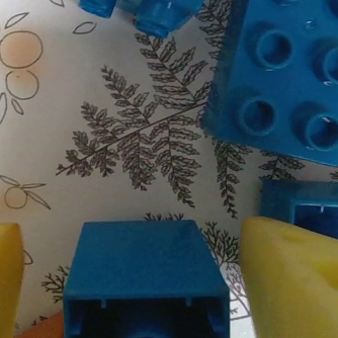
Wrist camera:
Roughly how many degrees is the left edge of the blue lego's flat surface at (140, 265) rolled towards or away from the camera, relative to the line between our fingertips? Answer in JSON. {"direction": "away", "degrees": 1}
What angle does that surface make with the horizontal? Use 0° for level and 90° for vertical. 89 degrees
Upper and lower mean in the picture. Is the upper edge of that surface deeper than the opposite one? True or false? true
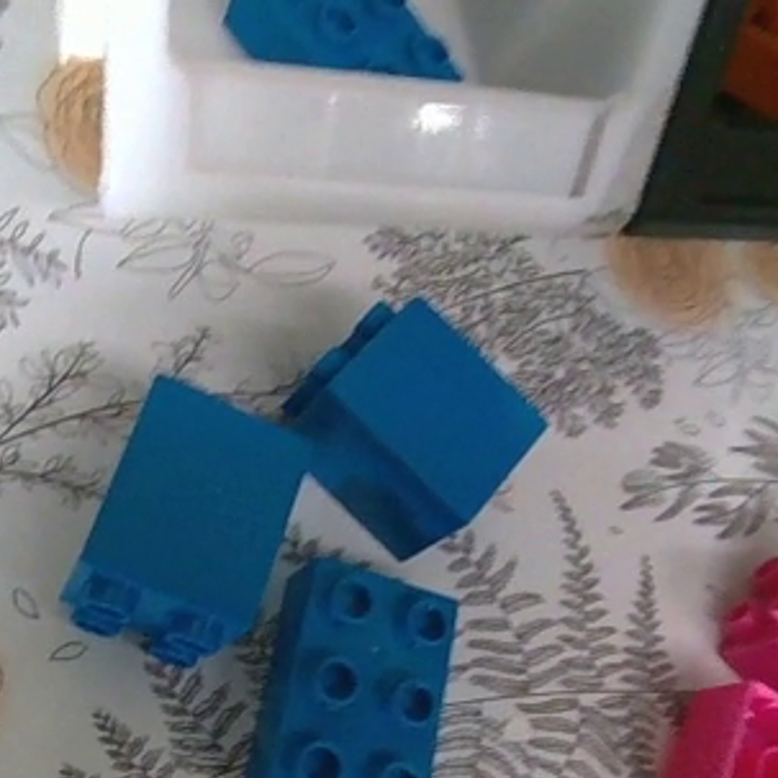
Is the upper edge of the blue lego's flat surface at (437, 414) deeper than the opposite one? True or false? true
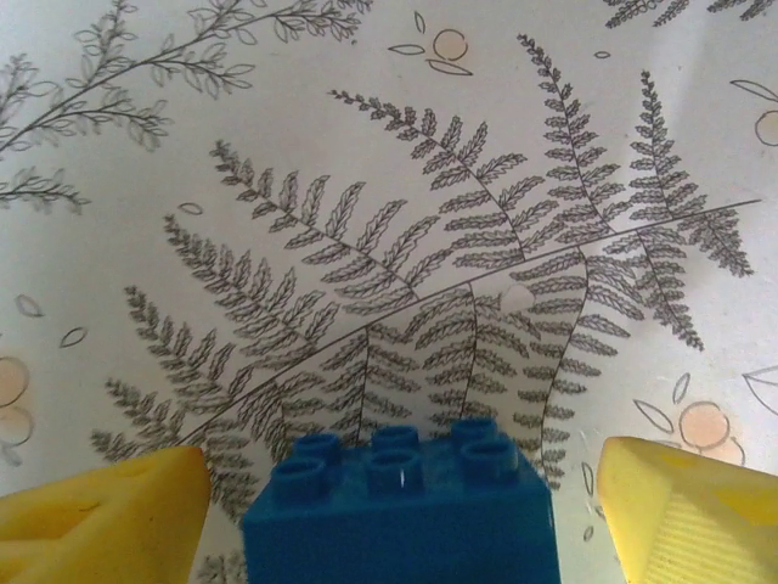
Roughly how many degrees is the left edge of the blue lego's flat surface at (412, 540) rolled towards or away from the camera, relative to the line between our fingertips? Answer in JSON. {"direction": "none", "degrees": 0}
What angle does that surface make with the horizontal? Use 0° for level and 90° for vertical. 1 degree
